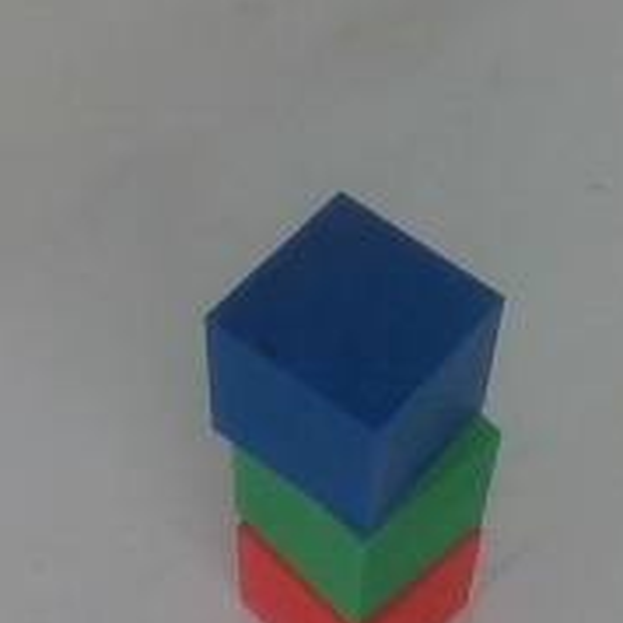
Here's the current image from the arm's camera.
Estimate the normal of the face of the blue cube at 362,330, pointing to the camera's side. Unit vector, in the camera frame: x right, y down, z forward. x=-0.02, y=-0.51, z=-0.86
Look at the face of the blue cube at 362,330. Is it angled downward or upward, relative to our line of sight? Up.
